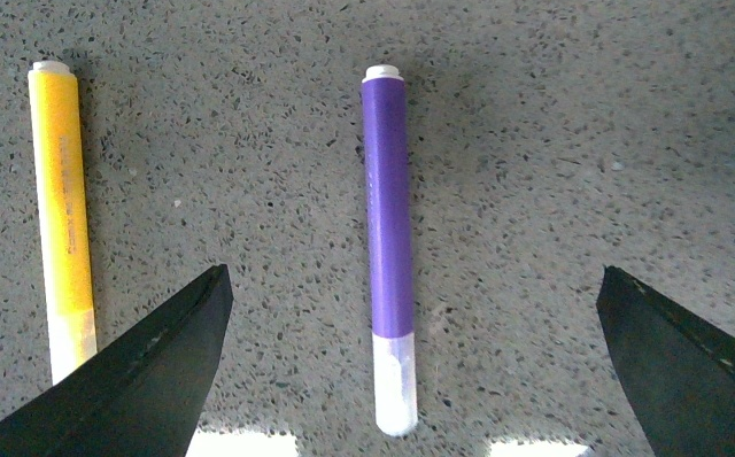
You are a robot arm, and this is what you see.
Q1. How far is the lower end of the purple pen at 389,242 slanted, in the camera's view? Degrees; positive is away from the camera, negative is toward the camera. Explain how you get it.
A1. Ends: lower 396,435; upper 383,65
Axis, upper to lower (right, down, forward): x=0.04, y=1.00, z=0.08
Result: 7

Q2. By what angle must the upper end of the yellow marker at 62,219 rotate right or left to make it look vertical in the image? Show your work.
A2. Ends: upper 48,60; lower 77,378
Result: turn it 5 degrees right

